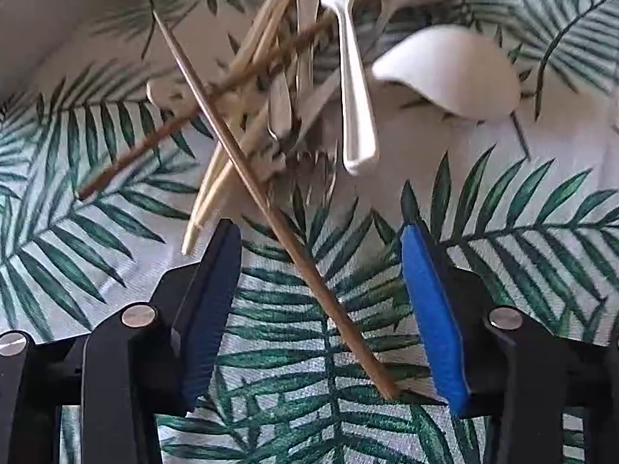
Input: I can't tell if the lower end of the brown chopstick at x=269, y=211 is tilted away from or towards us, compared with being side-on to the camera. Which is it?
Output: Towards
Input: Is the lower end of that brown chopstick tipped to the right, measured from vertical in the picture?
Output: Yes
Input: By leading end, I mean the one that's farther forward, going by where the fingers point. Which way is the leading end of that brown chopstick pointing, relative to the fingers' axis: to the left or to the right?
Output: Left
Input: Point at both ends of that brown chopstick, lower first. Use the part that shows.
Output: x=396, y=398 and x=156, y=13
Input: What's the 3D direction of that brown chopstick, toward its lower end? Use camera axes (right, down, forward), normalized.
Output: x=0.51, y=0.76, z=-0.39
